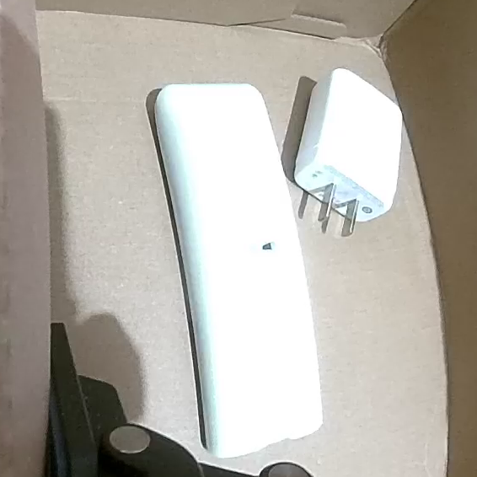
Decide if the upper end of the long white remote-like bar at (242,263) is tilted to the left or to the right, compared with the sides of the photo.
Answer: to the left
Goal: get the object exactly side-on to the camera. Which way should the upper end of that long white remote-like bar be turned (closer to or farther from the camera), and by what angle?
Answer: turn it closer to the camera by 7 degrees
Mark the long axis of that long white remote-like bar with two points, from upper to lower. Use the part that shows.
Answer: (201,76) and (262,453)
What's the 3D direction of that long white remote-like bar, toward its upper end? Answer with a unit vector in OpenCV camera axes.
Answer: [-0.19, -0.97, 0.16]
